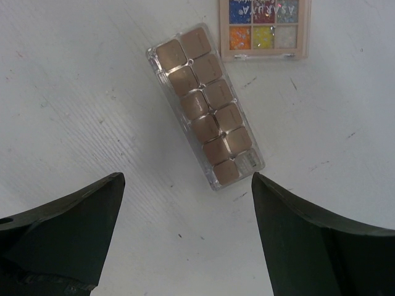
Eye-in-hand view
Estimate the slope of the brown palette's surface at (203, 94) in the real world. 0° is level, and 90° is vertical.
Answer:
1°
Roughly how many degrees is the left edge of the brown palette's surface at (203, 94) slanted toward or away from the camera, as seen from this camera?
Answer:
toward by 7°
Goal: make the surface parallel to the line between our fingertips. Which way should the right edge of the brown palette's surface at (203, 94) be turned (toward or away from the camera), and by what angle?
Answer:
turn it toward the camera by 6°
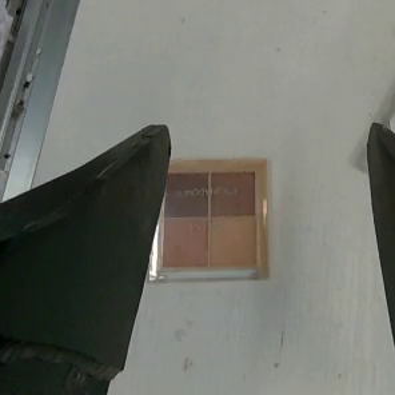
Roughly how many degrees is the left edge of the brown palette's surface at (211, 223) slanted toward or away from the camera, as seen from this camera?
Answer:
away by 4°
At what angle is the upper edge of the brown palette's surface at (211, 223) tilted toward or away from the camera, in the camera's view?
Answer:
away by 3°
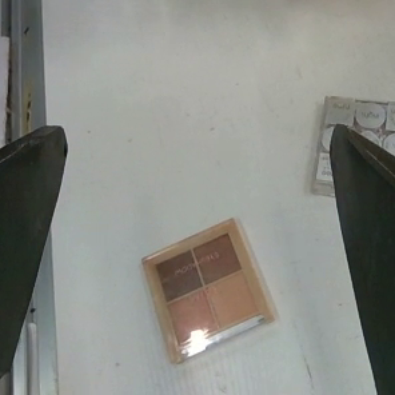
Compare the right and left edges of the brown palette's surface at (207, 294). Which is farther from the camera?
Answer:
left
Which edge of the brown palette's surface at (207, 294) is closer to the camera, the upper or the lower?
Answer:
lower
